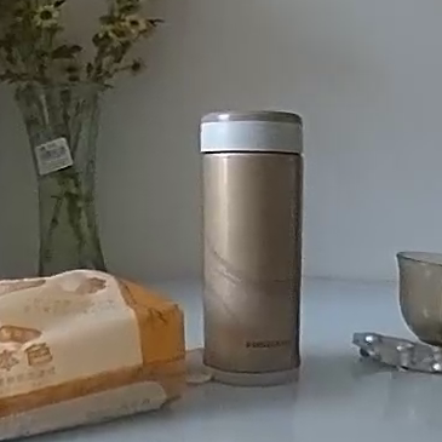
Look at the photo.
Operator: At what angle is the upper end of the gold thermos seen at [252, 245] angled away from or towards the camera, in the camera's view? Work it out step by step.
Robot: Ends: upper [248, 110]; lower [254, 383]
Axis, lower to upper (right, down, forward): [-0.03, -1.00, -0.05]
Result: 5° towards the camera
